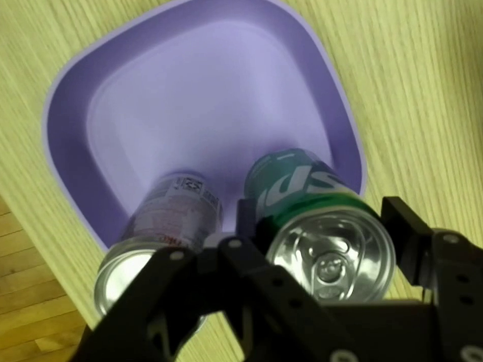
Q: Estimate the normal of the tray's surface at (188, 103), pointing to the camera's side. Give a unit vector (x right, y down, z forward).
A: (-0.01, 0.29, -0.96)
